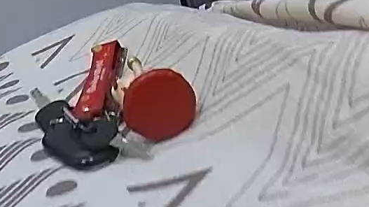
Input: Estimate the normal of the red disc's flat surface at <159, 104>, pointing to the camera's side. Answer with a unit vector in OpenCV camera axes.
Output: [0.19, 0.15, -0.97]
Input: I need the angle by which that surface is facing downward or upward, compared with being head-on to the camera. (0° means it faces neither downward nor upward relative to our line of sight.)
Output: 9 degrees downward
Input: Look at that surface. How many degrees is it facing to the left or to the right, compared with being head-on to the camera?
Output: 8 degrees to the right
